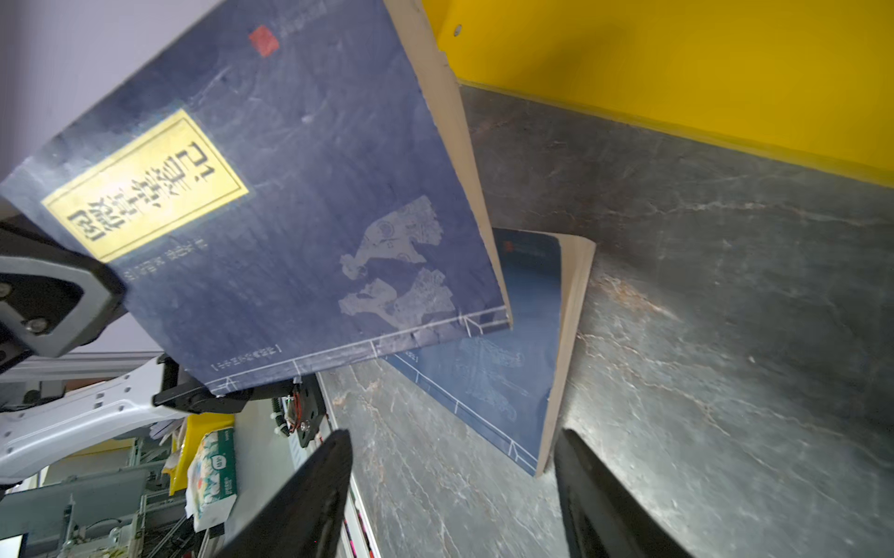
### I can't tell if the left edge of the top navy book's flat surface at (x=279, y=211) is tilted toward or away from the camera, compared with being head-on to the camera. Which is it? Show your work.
Normal (right, down, forward): [-0.19, 0.54, -0.82]
Result: Away from the camera

